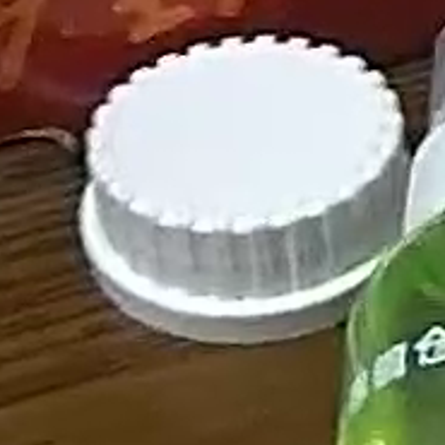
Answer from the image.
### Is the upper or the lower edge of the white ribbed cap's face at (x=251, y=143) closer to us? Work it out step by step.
Normal (right, down, forward): (-0.09, -0.71, -0.69)
Result: lower

